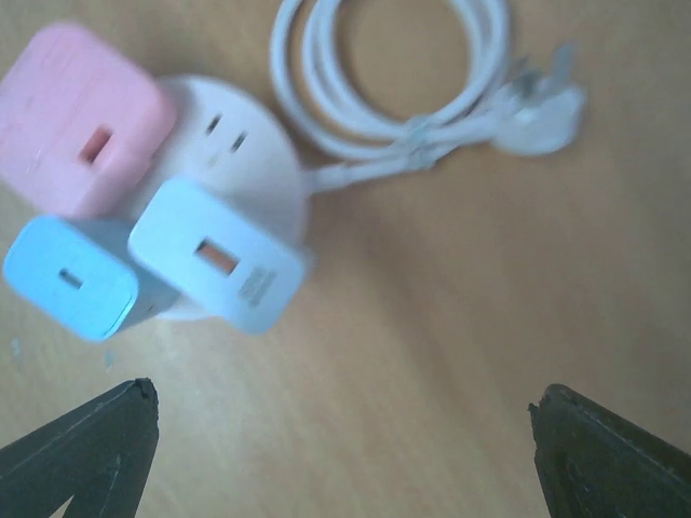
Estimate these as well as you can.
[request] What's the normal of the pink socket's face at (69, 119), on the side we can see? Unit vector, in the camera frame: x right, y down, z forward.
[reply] x=0.01, y=0.07, z=-1.00
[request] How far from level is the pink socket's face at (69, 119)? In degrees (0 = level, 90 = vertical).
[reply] 1 degree
